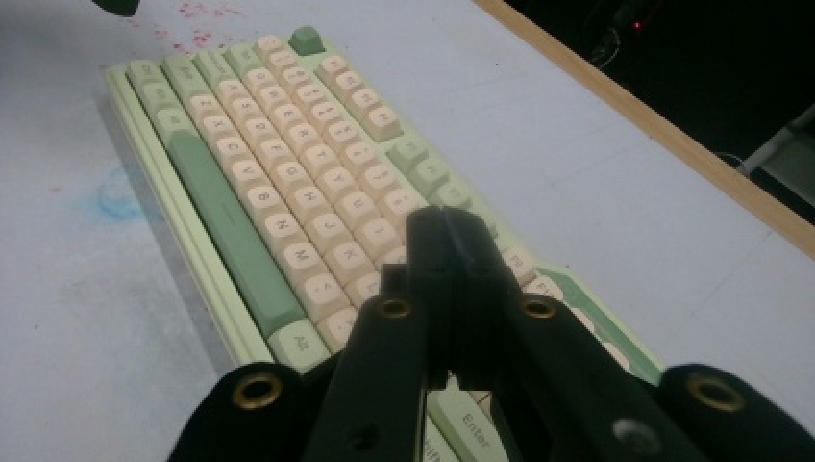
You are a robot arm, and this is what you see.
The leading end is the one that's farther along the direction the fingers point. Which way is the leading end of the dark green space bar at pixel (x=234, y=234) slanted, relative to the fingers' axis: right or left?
Left.
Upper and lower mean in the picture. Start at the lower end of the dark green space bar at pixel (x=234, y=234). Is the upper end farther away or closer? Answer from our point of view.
Farther away.
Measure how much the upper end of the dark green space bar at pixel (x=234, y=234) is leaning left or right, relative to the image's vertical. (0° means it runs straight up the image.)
Left by 29°.
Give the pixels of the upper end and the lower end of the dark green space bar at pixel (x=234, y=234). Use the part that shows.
(x=178, y=134) and (x=287, y=326)
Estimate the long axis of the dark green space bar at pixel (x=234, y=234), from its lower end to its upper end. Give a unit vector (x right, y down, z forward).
(-0.58, -0.71, 0.41)
